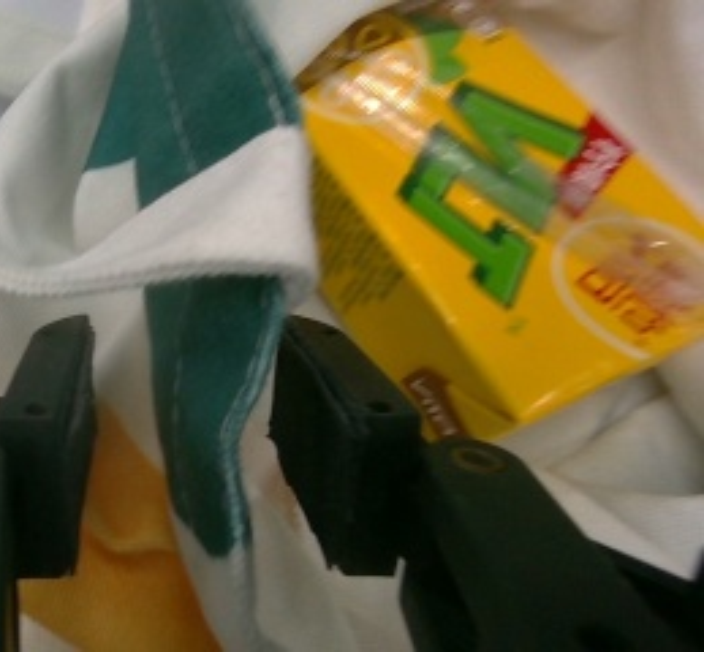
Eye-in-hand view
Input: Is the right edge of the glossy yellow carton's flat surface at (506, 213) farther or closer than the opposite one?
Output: Farther
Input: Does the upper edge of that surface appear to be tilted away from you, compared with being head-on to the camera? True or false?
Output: True
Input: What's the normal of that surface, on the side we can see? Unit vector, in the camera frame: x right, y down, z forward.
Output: x=0.31, y=-0.35, z=-0.89
